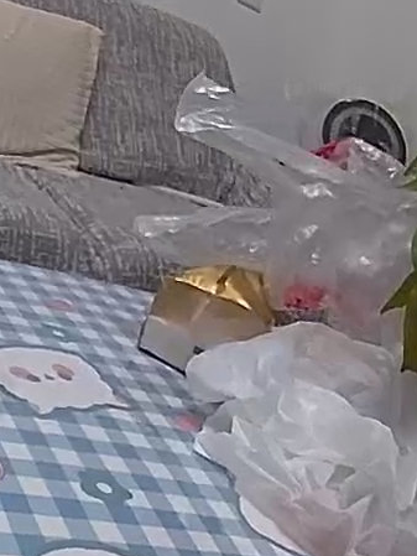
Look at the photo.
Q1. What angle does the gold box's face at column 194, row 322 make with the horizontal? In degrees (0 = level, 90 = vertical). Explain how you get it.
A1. Normal (right, down, forward): x=-0.33, y=-0.12, z=-0.94
Up: x=0.37, y=-0.91, z=-0.20
Result: 80°.

